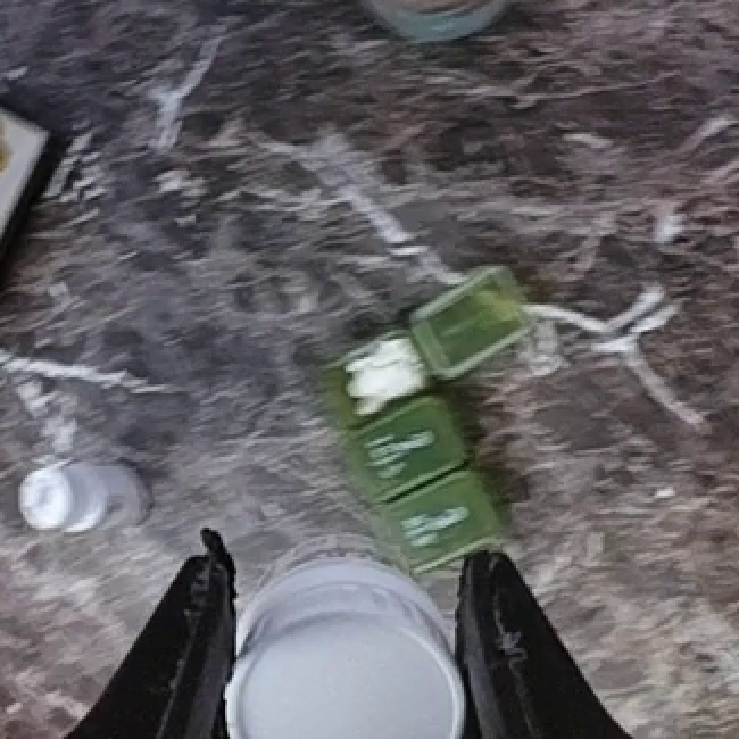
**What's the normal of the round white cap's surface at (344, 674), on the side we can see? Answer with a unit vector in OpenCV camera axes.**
[0.04, 0.17, -0.98]

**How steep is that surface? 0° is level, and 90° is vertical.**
25 degrees.

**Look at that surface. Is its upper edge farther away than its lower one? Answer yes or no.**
No.

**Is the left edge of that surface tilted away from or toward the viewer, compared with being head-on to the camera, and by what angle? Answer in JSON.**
{"direction": "toward", "degrees": 1}

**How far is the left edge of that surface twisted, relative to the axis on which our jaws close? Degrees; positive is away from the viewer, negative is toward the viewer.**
-1

